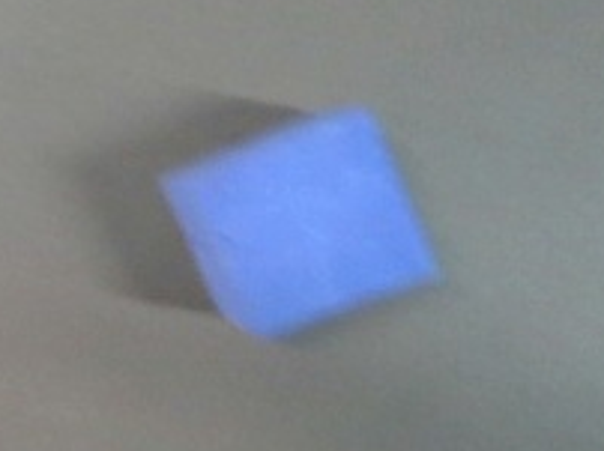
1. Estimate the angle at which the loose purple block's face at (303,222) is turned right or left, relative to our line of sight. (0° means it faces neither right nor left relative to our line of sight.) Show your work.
Normal (right, down, forward): (0.22, 0.16, -0.96)
Result: Right by 13 degrees
